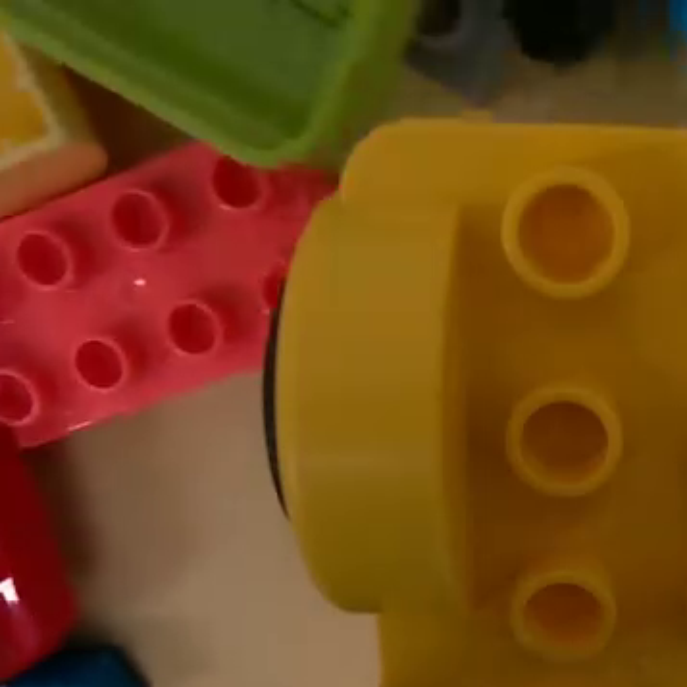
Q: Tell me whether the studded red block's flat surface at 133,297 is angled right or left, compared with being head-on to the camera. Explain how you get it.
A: Normal (right, down, forward): [-0.37, 0.16, -0.92]
Result: left
